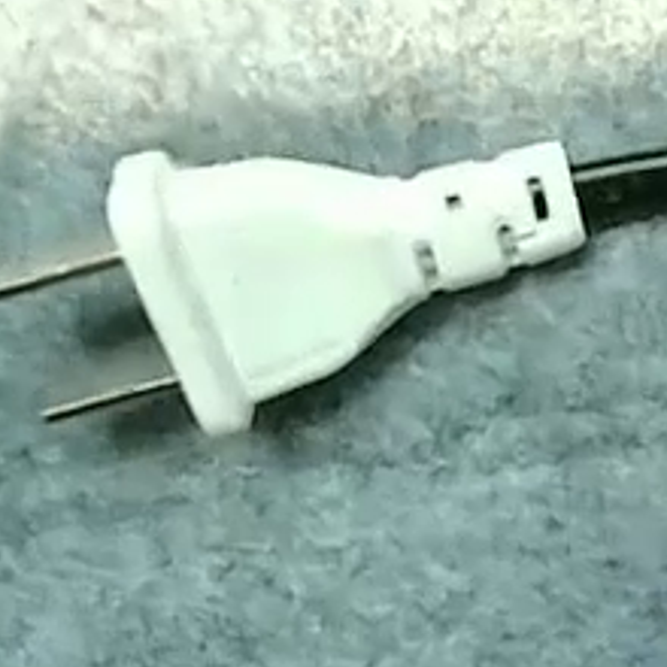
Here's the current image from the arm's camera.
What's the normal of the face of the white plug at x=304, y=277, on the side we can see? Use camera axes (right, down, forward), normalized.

[-0.03, 0.25, -0.97]

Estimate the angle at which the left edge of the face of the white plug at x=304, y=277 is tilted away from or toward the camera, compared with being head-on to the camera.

3° away

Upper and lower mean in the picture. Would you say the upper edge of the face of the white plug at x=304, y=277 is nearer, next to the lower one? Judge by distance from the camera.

yes

